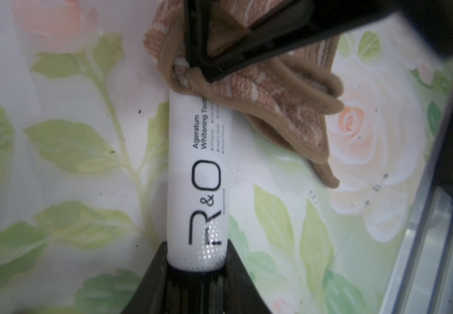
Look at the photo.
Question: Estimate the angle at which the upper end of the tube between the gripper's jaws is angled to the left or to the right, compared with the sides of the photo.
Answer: Right by 2°

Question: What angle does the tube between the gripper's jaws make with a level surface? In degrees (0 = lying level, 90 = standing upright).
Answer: 5°

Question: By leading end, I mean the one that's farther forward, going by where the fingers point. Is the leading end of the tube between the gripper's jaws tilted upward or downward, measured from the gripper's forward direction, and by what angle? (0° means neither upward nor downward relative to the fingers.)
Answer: Up by 48°

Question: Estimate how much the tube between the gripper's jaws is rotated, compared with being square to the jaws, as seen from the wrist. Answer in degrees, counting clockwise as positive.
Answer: 4

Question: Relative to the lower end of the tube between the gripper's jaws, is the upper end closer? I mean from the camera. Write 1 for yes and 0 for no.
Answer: 0

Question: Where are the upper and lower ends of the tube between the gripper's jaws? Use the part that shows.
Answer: (207, 91) and (200, 272)

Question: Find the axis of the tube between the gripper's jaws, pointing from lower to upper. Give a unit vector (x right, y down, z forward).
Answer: (0.01, -0.97, 0.26)

